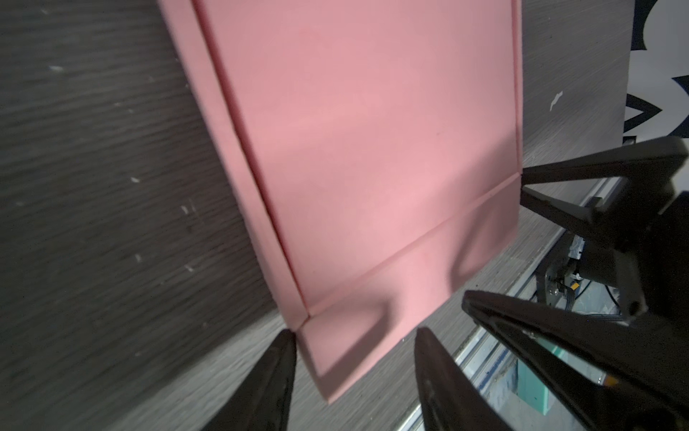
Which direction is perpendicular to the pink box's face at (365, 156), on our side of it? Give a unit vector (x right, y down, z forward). x=0.51, y=0.19, z=-0.84
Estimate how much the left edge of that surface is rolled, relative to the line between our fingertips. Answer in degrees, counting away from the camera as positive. -32
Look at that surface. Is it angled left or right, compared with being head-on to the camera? Right.
